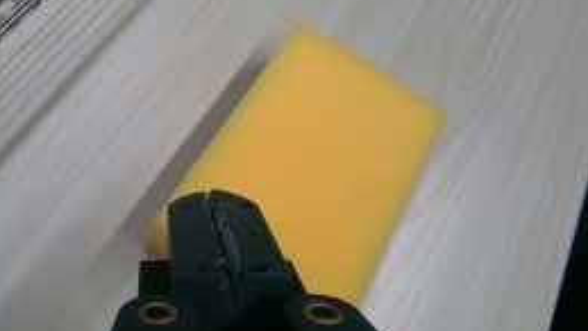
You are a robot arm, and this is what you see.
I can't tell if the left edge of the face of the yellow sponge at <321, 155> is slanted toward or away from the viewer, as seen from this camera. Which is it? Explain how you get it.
Normal (right, down, forward): (0.39, -0.40, -0.83)
Result: toward

